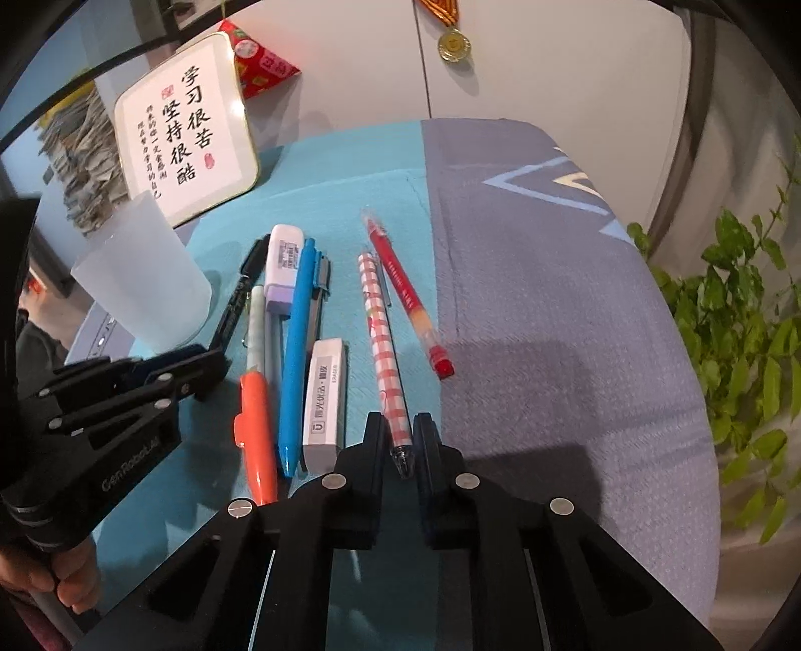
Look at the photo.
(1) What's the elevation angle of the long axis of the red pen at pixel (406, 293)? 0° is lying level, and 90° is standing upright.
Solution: 1°
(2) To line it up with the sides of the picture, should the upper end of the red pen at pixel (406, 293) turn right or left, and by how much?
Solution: turn it 26° right
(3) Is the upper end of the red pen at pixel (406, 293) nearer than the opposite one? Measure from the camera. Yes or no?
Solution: no
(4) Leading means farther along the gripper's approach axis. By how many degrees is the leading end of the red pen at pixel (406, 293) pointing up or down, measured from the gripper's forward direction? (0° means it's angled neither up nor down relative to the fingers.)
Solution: 40° up
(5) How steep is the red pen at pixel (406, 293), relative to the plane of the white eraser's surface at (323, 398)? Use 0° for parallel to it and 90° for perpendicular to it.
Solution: 3°
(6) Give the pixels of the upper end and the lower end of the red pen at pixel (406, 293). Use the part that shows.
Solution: (364, 209) and (447, 377)
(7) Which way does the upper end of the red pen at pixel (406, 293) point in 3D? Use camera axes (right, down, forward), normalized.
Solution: (-0.32, -0.75, 0.58)
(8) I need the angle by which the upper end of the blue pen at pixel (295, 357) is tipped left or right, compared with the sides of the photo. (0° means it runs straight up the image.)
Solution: 5° right
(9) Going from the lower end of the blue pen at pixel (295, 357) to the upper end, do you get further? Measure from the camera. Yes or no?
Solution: yes
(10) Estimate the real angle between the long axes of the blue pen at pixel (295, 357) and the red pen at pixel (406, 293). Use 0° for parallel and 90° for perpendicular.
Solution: 14°
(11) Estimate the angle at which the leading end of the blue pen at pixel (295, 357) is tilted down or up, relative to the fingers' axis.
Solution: 43° up
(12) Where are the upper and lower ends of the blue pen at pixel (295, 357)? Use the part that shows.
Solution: (311, 238) and (289, 477)
